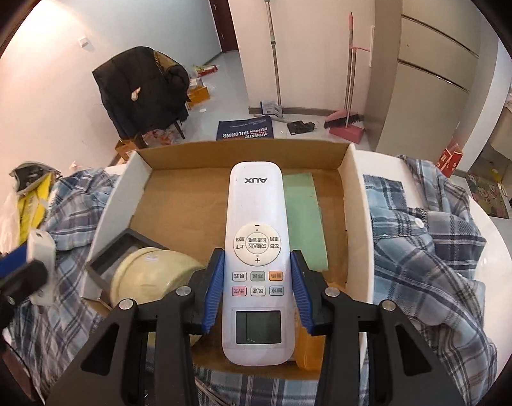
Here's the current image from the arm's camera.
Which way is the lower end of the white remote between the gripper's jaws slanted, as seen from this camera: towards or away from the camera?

towards the camera

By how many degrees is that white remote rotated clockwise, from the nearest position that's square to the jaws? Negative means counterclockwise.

0

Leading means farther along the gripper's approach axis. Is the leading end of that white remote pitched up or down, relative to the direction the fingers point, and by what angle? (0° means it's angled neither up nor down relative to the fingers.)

up by 46 deg

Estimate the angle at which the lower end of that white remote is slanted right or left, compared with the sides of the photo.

0 deg

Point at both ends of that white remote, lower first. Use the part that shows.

(258, 365) and (257, 161)

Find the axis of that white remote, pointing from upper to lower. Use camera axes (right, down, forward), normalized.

[0.00, 0.87, -0.49]

